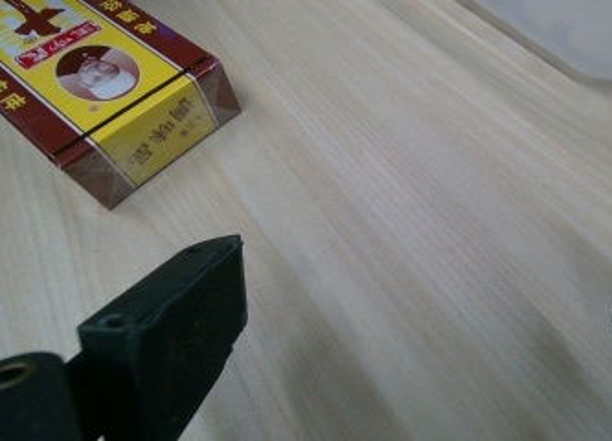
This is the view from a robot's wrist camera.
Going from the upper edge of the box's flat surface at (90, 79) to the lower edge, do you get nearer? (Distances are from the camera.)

yes

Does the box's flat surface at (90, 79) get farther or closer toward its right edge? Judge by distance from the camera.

closer

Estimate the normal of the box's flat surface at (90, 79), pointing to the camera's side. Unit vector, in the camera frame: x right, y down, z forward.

[-0.16, -0.49, -0.86]

